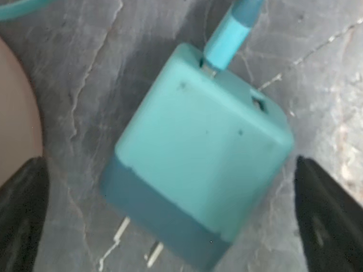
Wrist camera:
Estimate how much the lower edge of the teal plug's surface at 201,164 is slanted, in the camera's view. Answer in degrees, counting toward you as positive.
-28
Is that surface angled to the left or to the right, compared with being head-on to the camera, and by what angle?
Left by 3 degrees
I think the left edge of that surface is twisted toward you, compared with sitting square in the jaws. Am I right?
No
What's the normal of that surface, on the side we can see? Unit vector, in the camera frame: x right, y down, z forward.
x=-0.11, y=0.40, z=-0.91
